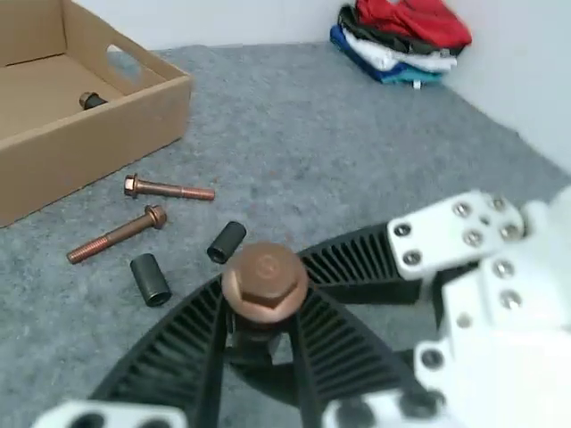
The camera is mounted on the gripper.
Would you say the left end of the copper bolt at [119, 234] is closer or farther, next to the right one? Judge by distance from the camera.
Closer

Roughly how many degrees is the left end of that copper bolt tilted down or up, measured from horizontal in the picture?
27° down

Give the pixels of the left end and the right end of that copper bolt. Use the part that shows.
[69, 259] and [164, 211]

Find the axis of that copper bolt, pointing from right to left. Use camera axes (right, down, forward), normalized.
[-0.68, 0.44, -0.59]

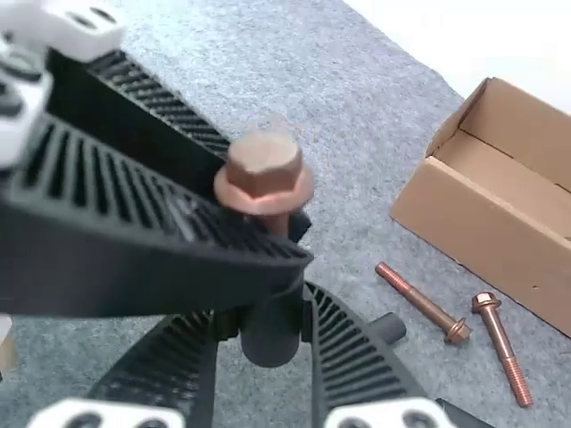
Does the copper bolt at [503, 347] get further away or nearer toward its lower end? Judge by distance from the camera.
Nearer

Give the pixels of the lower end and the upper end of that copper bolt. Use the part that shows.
[526, 406] and [480, 293]

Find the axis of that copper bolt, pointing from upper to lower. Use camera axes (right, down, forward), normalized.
[0.13, 0.84, -0.53]

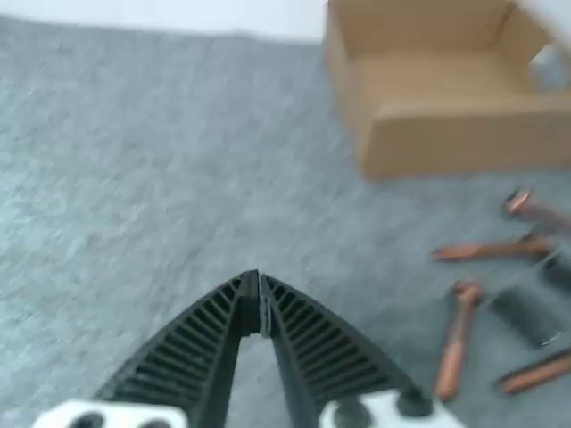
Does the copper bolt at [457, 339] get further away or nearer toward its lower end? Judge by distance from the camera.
Nearer

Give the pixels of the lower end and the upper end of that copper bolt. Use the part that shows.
[442, 400] and [471, 280]

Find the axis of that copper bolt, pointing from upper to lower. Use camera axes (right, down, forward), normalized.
[-0.44, 0.74, -0.51]

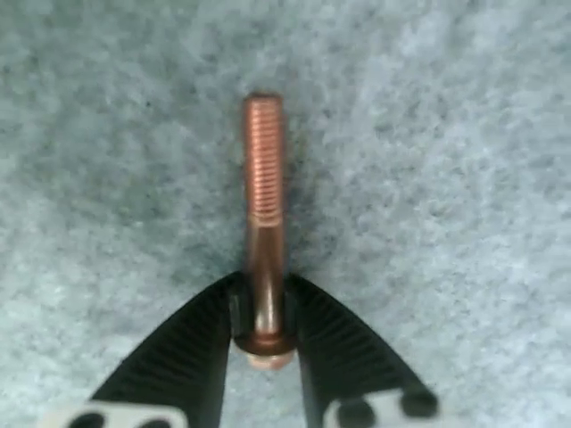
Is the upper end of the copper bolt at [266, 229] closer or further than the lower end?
Closer

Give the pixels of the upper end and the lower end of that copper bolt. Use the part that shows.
[261, 94] and [271, 368]

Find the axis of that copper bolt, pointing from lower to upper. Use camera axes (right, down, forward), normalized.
[-0.02, -0.94, -0.34]

